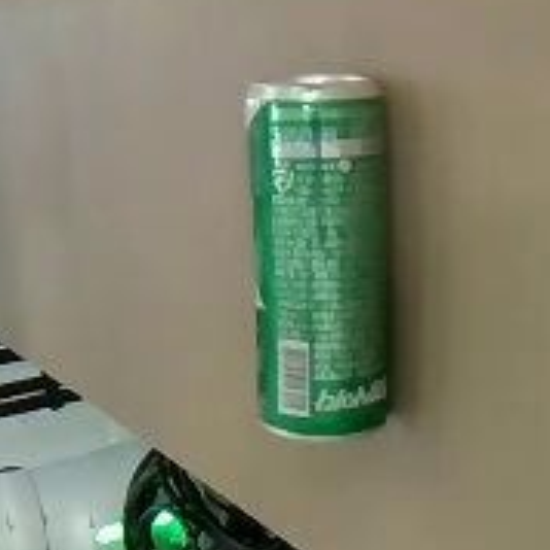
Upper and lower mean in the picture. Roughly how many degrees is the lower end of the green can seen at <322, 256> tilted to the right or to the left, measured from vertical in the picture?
1° to the left
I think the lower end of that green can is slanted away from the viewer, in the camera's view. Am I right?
yes
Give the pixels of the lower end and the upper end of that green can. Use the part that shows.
<317, 436> and <320, 75>
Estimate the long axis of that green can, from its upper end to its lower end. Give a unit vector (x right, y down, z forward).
(-0.01, 0.98, 0.20)
